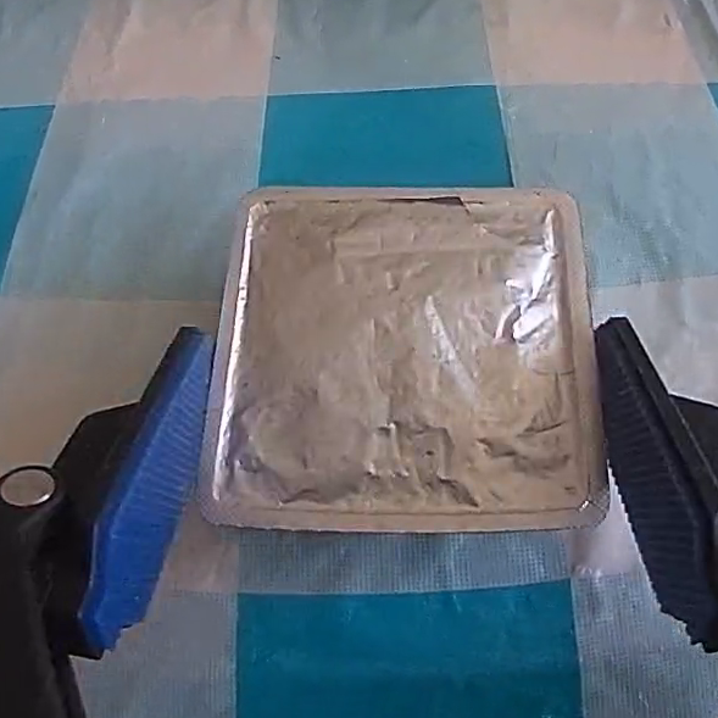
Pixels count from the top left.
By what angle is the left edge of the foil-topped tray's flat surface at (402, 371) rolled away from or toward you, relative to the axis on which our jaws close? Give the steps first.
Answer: Normal (right, down, forward): [-0.06, -0.37, -0.93]
Line between the fingertips: [1.00, 0.01, -0.04]
Result: 1 degree away
